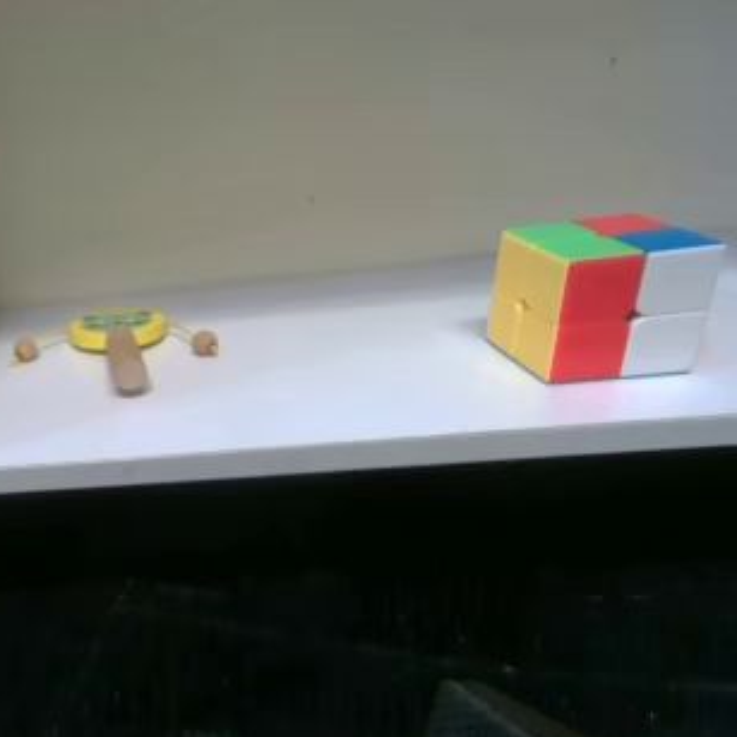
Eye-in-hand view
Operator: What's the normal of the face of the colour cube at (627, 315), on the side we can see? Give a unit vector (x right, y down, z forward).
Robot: x=0.28, y=0.40, z=-0.87
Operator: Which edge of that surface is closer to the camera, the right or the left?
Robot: Left.
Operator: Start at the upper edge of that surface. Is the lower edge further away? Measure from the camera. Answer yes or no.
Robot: Yes.
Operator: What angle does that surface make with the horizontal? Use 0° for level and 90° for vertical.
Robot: 89 degrees.
